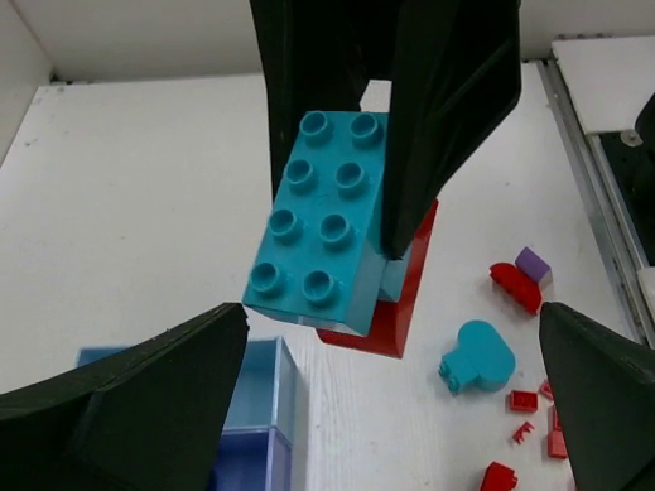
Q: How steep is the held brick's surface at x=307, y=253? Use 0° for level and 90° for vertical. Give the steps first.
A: Normal (right, down, forward): x=-0.36, y=-0.38, z=-0.85
Up: x=-0.13, y=-0.55, z=-0.83
Result: 17 degrees
